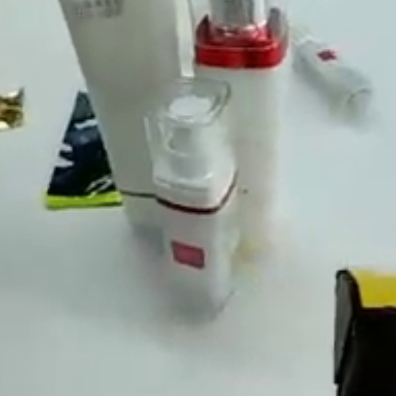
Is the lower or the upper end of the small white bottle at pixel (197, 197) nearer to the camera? the upper end
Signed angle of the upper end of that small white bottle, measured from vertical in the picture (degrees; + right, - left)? -3
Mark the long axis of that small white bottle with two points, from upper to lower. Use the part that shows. (187, 78) and (201, 315)
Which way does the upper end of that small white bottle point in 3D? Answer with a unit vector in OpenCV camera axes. (-0.05, -0.77, -0.63)
